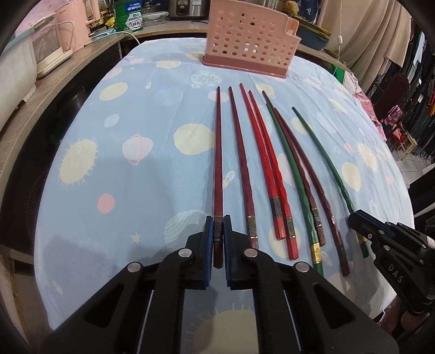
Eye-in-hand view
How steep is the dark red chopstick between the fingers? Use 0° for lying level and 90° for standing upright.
3°
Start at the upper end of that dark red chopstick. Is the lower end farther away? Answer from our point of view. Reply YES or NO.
NO
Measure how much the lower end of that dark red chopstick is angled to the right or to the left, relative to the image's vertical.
0°
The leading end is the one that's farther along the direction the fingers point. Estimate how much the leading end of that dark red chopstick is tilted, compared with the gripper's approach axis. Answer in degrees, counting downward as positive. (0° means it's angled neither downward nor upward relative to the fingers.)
-43
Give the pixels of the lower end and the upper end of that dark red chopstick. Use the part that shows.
(218,268) and (218,86)
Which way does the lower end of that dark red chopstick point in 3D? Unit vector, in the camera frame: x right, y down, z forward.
x=0.00, y=0.85, z=-0.53
